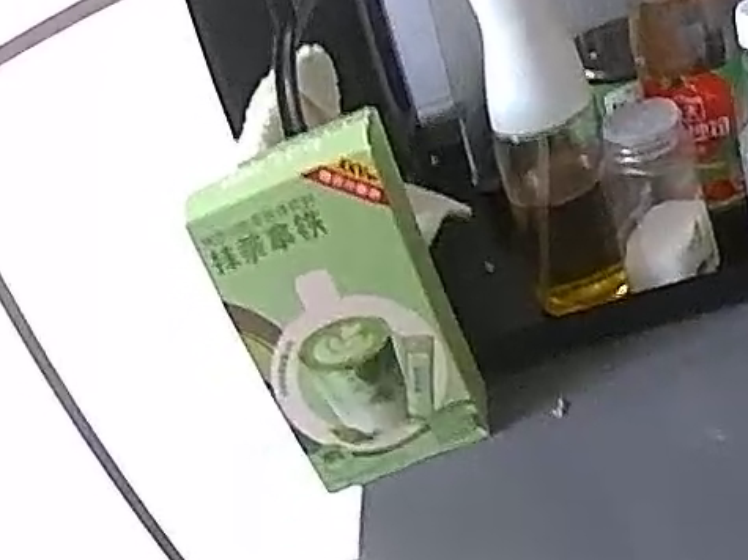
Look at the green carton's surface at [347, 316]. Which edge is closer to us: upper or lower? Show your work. Normal (right, down, forward): (-0.05, 0.55, -0.83)
Result: the upper edge
